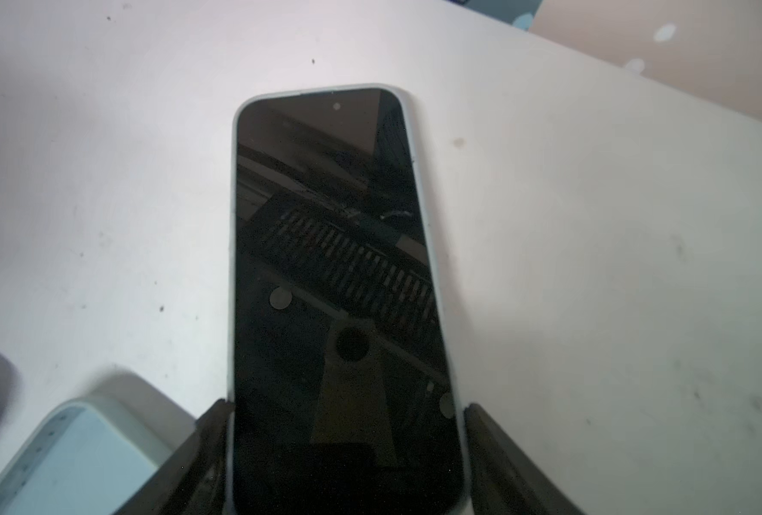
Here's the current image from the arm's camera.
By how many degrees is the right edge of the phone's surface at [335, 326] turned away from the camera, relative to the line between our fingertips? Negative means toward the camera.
-1
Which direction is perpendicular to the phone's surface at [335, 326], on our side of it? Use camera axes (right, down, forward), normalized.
[0.09, -0.33, -0.94]
